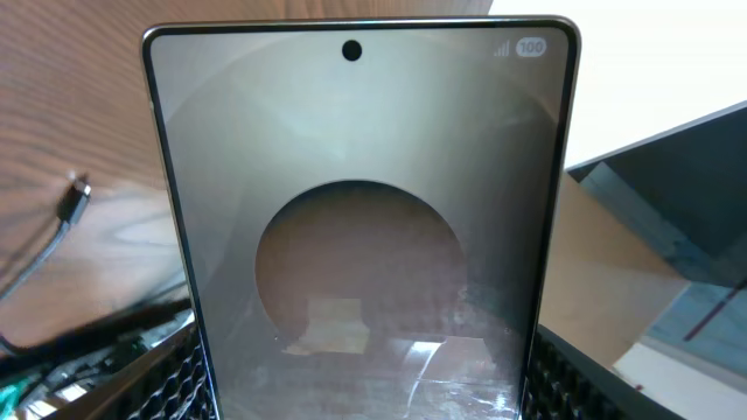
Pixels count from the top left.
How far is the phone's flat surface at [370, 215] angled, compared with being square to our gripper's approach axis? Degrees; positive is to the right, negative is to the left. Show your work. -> Normal (right, down, forward): x=-0.04, y=0.34, z=-0.94
Fingers: x=0.01, y=-0.44, z=0.90
Result: -2
